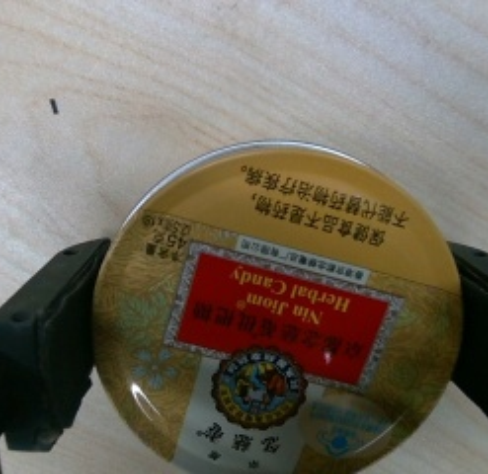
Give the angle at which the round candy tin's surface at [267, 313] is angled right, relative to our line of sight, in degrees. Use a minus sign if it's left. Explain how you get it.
Normal (right, down, forward): x=0.04, y=0.23, z=-0.97
Result: 6
